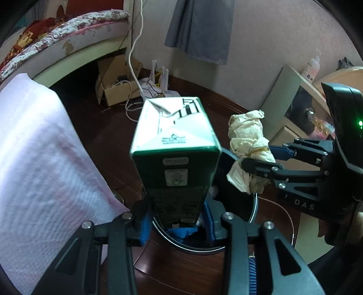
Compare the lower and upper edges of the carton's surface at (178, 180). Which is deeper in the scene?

the lower edge

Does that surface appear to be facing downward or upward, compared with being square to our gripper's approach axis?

down

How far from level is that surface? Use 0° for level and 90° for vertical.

77°

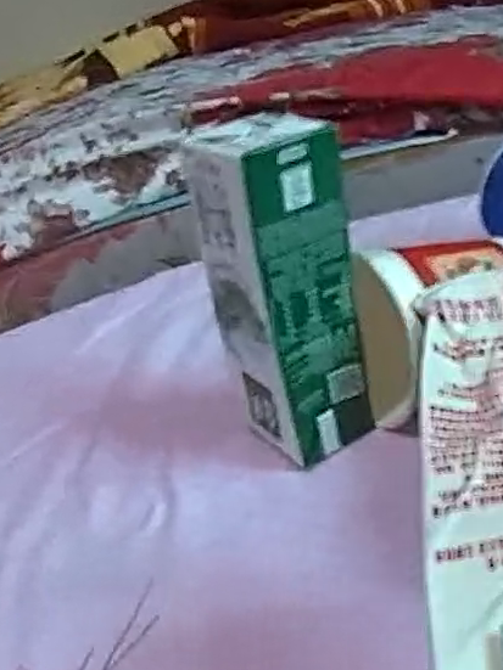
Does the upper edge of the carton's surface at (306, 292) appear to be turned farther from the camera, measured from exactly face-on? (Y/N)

N

